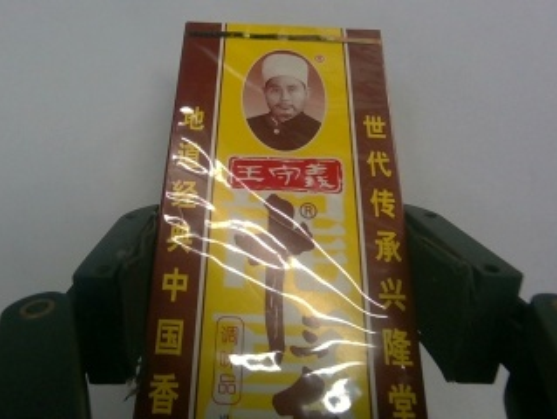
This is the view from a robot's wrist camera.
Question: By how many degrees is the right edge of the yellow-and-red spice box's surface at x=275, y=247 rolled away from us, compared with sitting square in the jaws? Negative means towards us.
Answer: 0

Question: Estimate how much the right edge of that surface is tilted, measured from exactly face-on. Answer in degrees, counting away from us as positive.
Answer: 5

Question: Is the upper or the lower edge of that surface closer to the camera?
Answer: Lower.

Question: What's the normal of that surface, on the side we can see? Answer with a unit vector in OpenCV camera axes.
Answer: (0.10, -0.34, -0.93)

